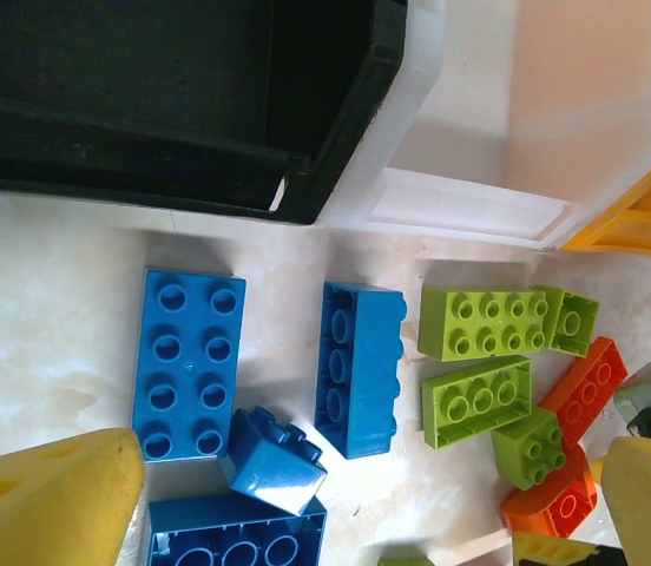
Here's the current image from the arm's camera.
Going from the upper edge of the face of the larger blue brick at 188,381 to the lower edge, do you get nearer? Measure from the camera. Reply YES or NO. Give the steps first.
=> Normal (right, down, forward): (0.40, 0.08, -0.91)
Result: NO
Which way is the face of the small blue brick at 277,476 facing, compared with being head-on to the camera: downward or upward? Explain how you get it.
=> Normal (right, down, forward): (0.38, 0.10, -0.92)
Result: Downward
